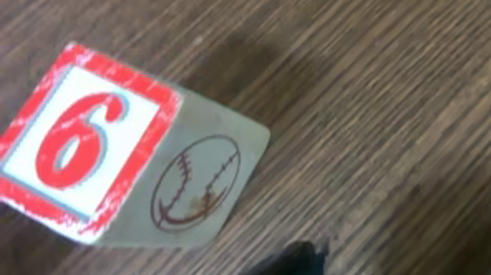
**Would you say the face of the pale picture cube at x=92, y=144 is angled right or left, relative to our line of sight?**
Left

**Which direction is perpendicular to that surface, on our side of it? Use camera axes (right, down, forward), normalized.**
[-0.52, -0.21, -0.83]

